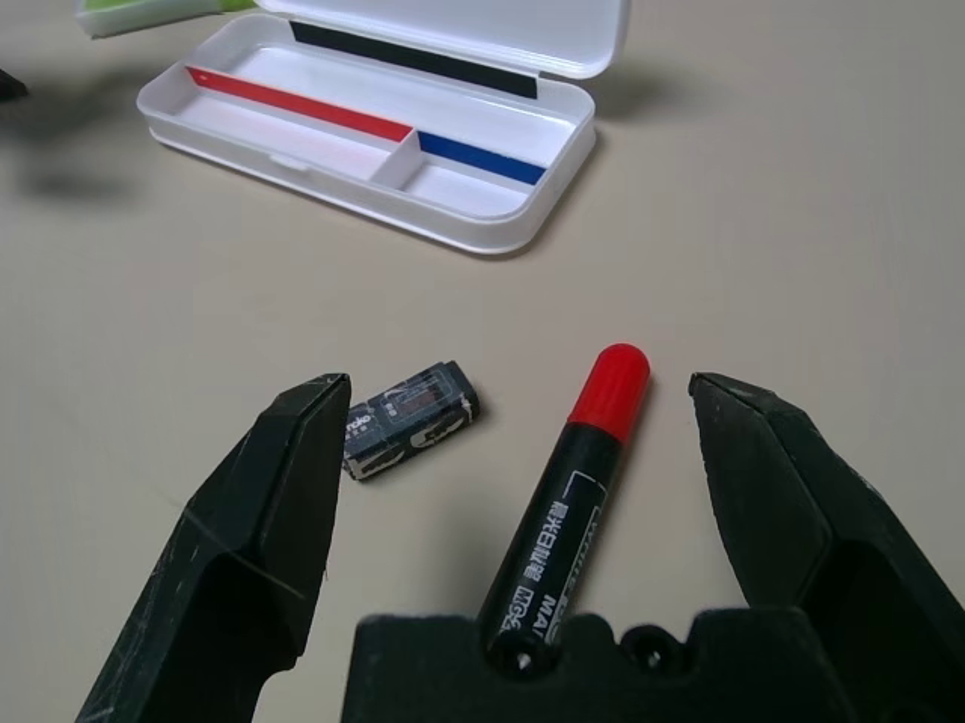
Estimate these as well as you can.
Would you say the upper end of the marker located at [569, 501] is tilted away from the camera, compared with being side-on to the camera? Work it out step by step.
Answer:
Ends: upper [631, 345]; lower [501, 668]
Axis, lower to upper (right, down, forward): [0.42, -0.77, 0.48]
Result: yes
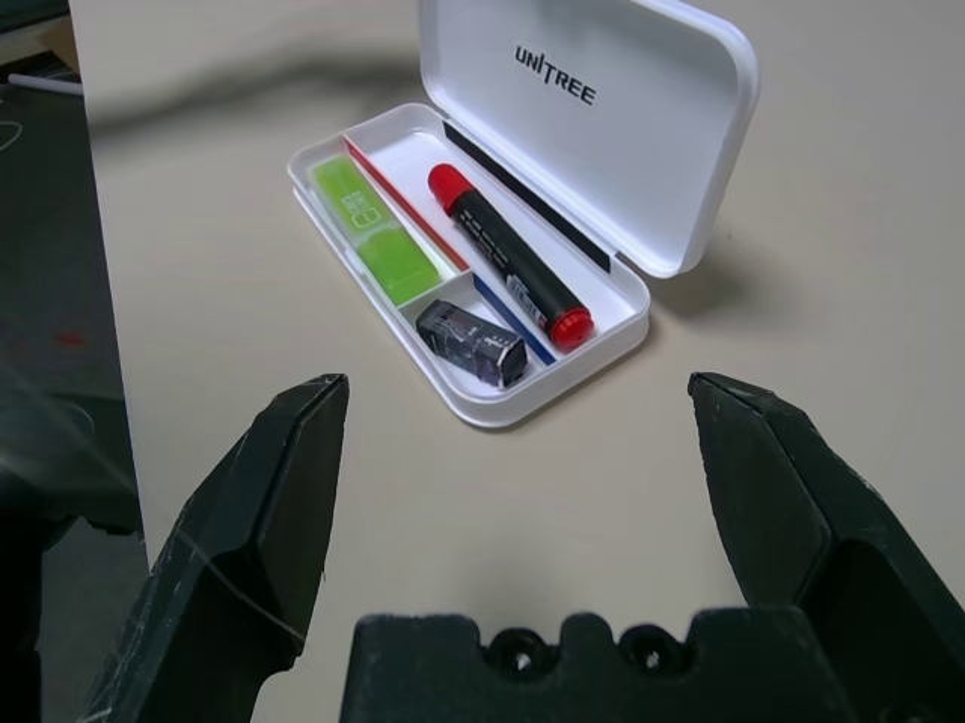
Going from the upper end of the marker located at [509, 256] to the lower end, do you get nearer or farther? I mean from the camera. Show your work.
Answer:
Ends: lower [581, 343]; upper [435, 167]
Axis, upper to lower (right, down, forward): [0.45, 0.68, -0.58]
Result: nearer
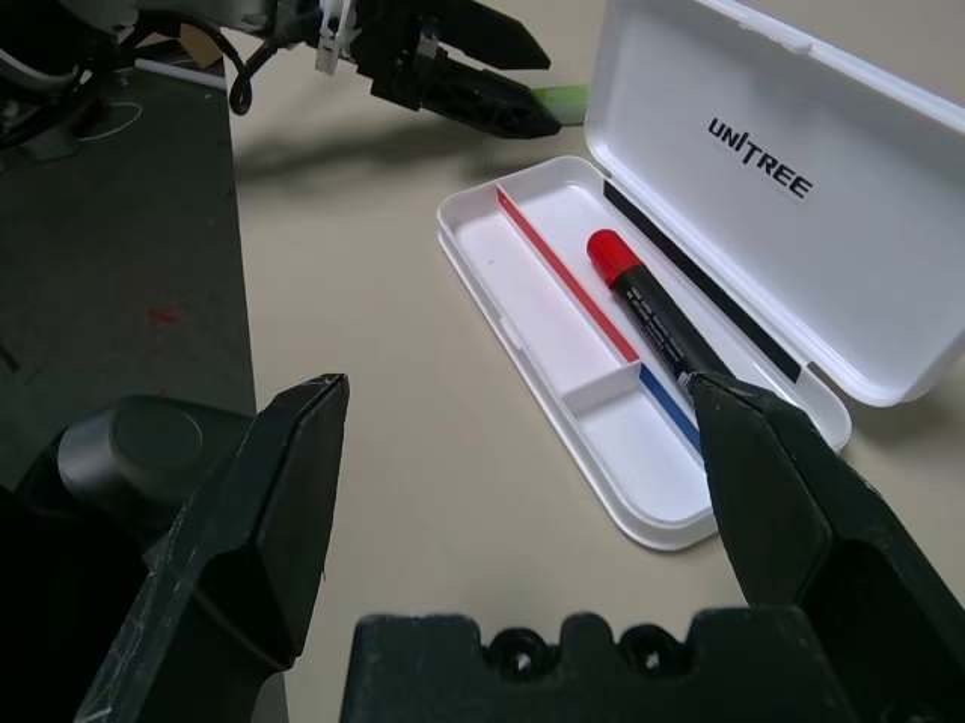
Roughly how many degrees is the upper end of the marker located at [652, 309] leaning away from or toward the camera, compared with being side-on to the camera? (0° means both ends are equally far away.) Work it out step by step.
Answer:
Ends: upper [594, 233]; lower [711, 389]
Axis, lower to upper (right, down, forward): [-0.32, -0.72, 0.61]
Result: away from the camera by 35°
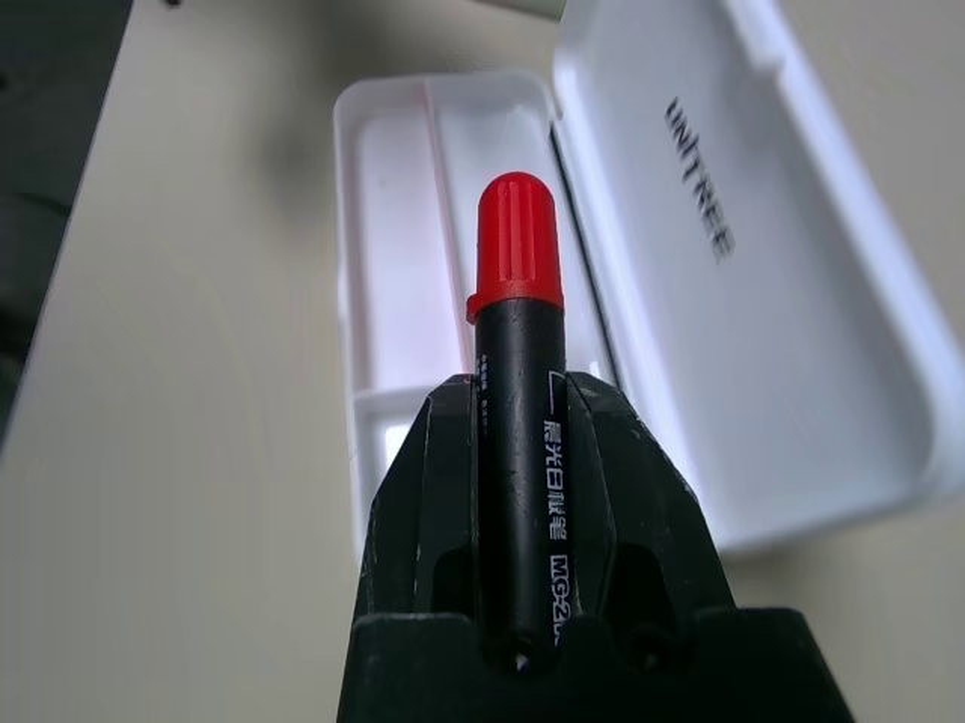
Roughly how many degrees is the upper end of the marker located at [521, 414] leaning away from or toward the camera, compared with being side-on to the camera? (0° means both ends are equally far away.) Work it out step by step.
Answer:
Ends: upper [518, 172]; lower [525, 673]
Axis, lower to upper (right, down, forward): [0.01, -0.91, 0.42]
Result: away from the camera by 23°
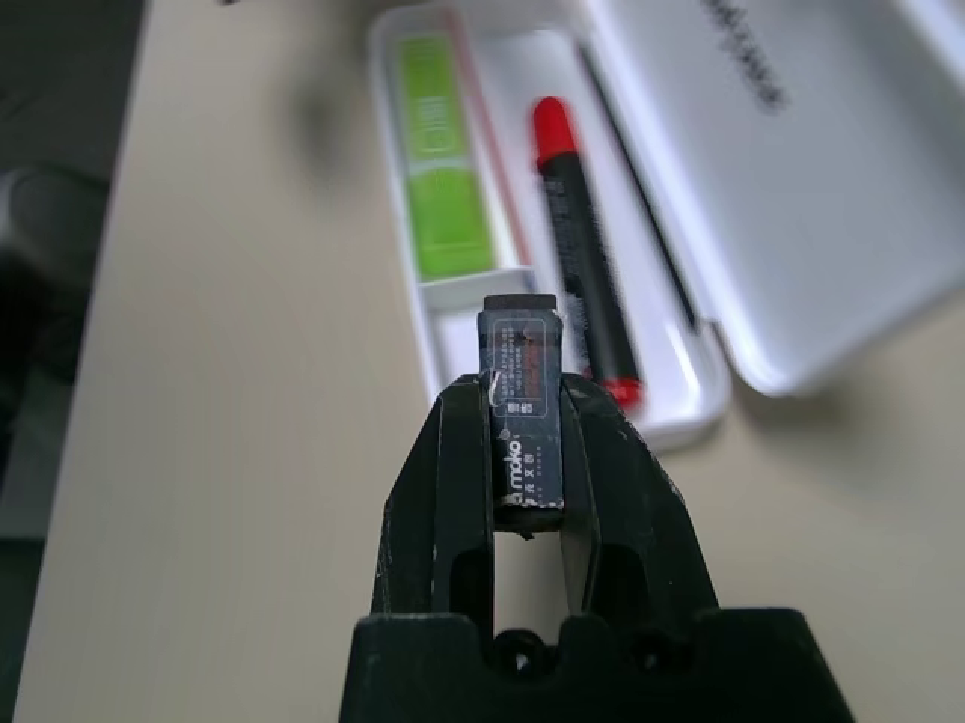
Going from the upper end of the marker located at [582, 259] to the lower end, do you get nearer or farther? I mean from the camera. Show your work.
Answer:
Ends: lower [618, 410]; upper [543, 98]
Axis, upper to lower (right, down, forward): [0.13, 0.91, -0.40]
Result: nearer
